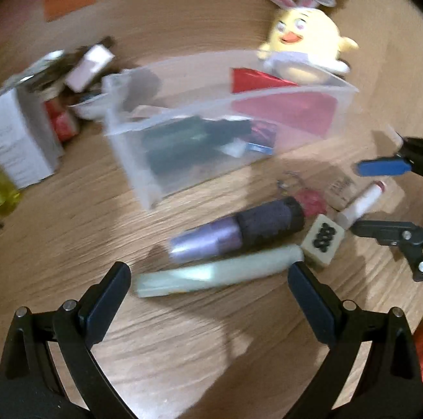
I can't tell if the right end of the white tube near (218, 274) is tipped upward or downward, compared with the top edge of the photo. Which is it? up
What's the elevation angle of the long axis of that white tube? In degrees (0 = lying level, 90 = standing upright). 2 degrees
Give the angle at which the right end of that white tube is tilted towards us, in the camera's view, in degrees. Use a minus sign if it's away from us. -1
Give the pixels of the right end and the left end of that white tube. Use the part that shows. (302, 252) and (133, 287)
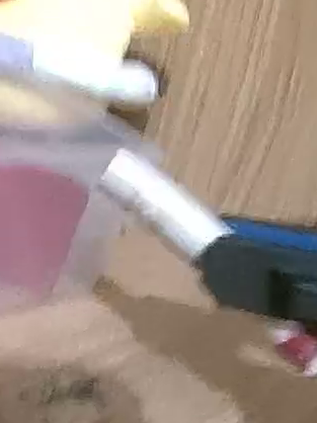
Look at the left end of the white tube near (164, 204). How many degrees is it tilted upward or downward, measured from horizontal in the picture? up by 40 degrees
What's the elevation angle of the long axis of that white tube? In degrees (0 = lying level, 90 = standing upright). 9 degrees
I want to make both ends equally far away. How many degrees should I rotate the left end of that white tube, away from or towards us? turn it towards us by 6 degrees
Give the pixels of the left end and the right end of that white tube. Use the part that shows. (110, 161) and (215, 249)
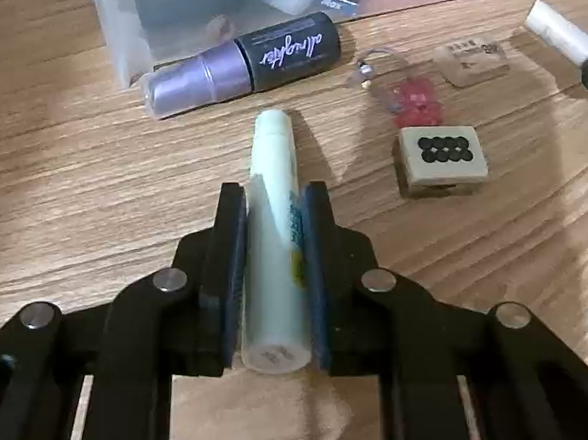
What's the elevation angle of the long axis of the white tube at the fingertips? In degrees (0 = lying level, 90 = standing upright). 17 degrees
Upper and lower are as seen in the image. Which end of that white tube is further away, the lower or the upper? upper
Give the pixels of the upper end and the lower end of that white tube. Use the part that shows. (273, 109) and (275, 373)
